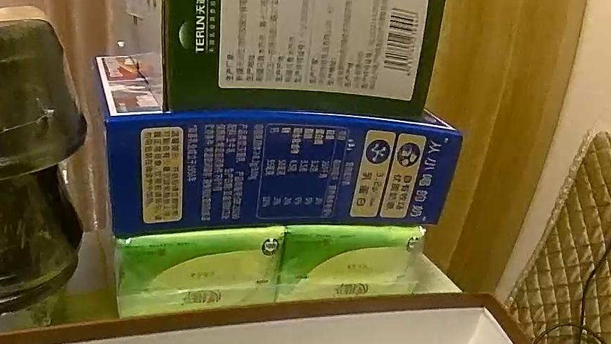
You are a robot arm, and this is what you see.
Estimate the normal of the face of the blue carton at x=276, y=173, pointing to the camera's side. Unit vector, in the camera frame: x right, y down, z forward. (0.36, 0.42, -0.83)
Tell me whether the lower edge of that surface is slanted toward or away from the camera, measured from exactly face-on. away
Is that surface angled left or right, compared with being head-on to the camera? right
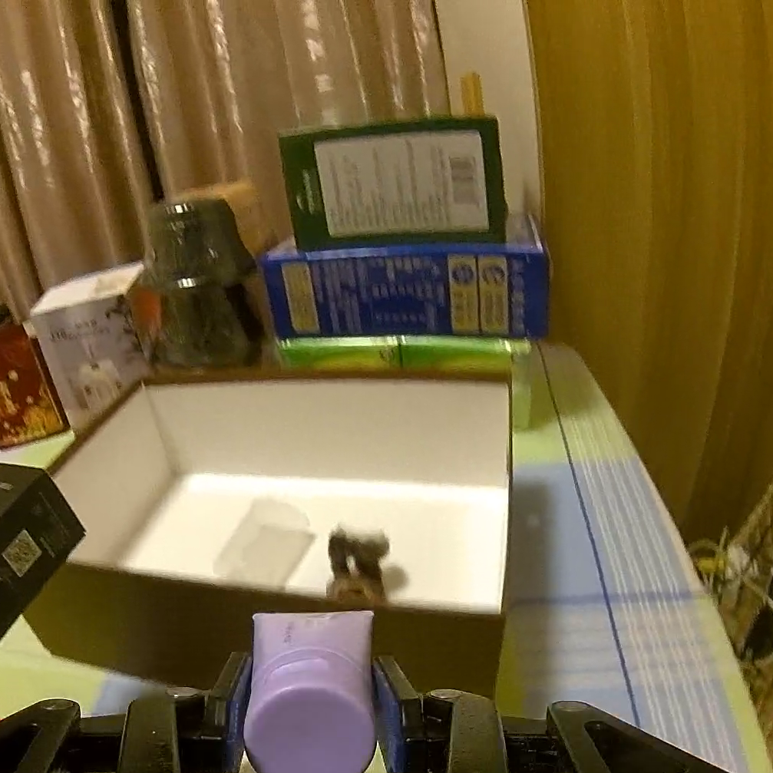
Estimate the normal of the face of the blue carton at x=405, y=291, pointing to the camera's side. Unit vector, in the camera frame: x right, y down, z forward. (-0.19, 0.46, -0.87)
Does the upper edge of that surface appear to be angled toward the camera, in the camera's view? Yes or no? yes
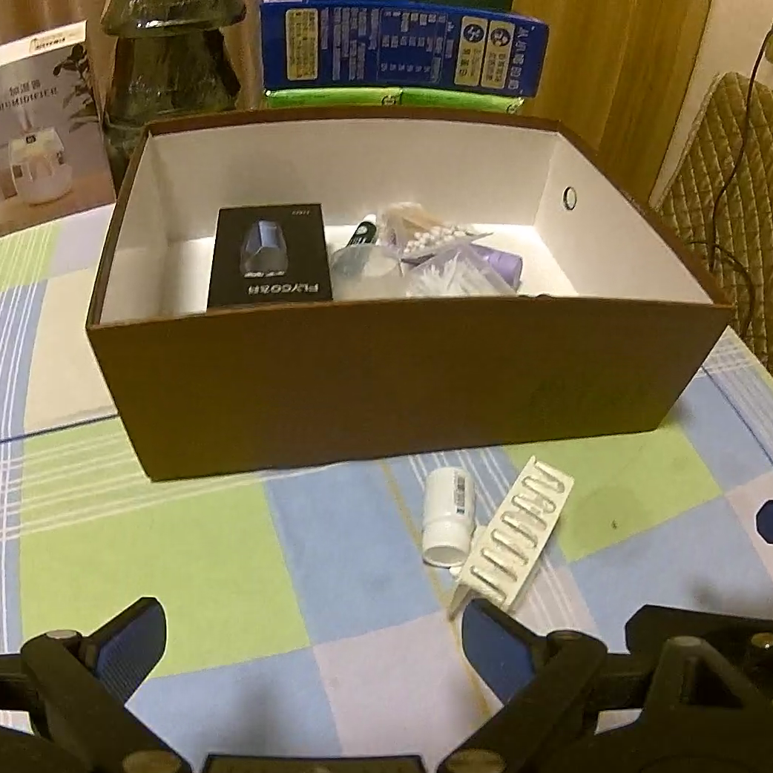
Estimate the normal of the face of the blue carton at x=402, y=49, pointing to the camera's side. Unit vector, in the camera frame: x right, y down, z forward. (0.20, 0.75, -0.63)
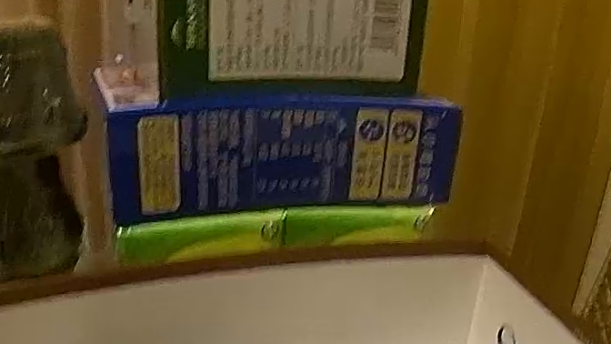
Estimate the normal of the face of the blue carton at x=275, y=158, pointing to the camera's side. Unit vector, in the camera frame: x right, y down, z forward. (0.32, 0.30, -0.90)
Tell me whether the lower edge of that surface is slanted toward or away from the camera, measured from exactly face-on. away
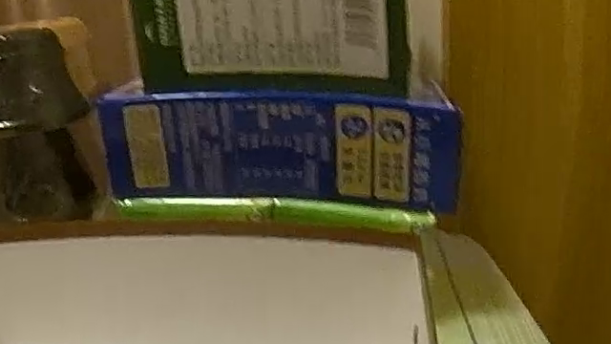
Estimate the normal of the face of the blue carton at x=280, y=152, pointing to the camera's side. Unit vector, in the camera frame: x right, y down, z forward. (-0.09, 0.26, -0.96)
